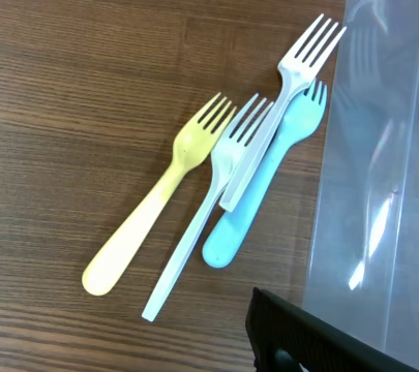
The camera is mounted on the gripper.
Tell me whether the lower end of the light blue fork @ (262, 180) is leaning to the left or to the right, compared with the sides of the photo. To the left
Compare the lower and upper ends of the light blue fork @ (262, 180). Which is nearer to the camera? The lower end
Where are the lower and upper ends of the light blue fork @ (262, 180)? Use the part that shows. (209, 264) and (323, 82)
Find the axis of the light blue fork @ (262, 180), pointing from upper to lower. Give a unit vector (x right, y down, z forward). x=-0.50, y=0.83, z=-0.24
